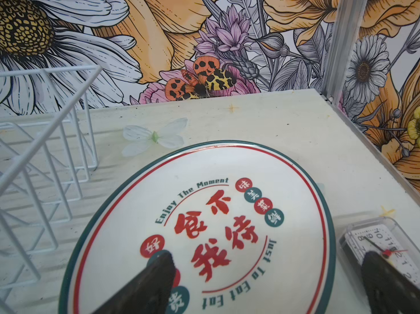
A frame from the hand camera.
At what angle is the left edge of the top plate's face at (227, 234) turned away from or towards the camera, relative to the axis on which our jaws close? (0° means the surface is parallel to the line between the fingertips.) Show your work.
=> Normal (right, down, forward): x=-0.19, y=-0.73, z=-0.66
Line between the fingertips: x=0.96, y=0.00, z=-0.28
Result: 0 degrees.
